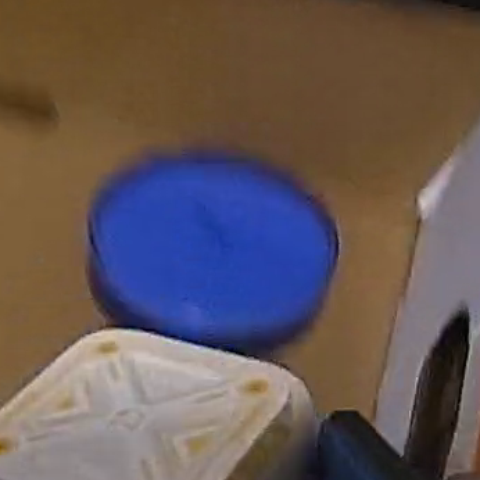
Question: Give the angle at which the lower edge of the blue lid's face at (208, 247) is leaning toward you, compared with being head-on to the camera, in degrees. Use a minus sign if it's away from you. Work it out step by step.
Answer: Normal (right, down, forward): (0.11, -0.69, -0.71)
Result: 44

